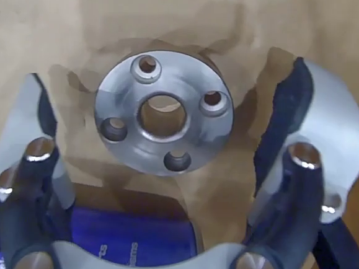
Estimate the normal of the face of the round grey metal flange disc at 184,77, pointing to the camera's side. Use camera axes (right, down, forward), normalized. (-0.01, 0.43, -0.90)
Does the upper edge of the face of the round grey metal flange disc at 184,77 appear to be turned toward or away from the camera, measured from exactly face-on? toward the camera
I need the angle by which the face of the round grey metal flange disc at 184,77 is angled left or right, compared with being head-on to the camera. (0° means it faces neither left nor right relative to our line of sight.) 0 degrees
